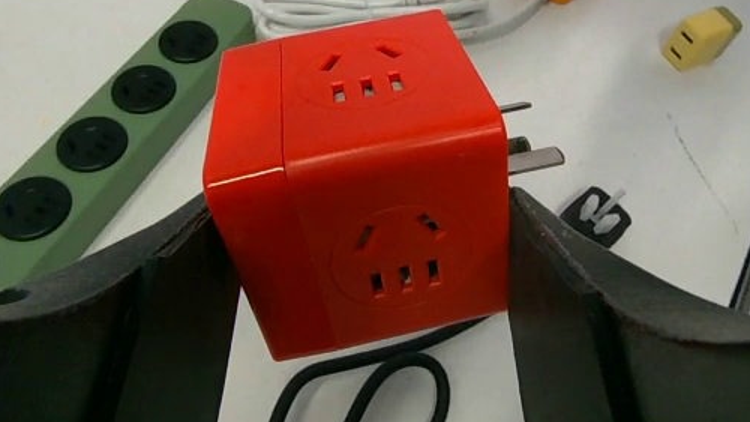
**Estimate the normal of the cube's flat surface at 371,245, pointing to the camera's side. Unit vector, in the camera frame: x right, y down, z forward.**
[0.12, 0.64, -0.76]

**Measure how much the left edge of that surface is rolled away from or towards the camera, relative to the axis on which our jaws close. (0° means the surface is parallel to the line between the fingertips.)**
10 degrees towards.

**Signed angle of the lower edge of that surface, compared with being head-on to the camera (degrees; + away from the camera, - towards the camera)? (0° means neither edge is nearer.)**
44

